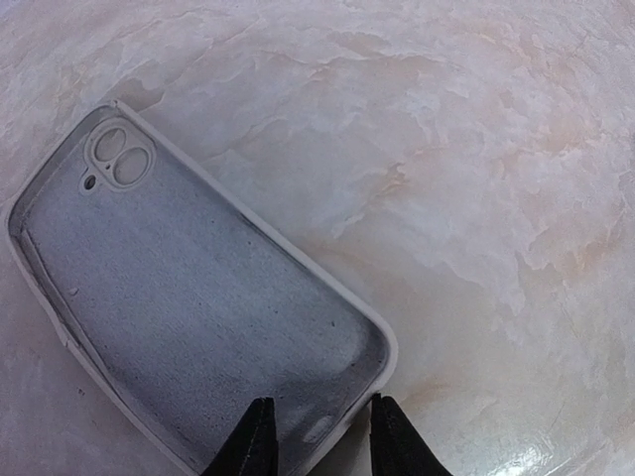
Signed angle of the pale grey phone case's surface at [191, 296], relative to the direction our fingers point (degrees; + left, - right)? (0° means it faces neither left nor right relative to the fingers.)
-3
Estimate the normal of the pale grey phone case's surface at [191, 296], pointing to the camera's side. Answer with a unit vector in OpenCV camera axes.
x=0.02, y=-0.28, z=-0.96
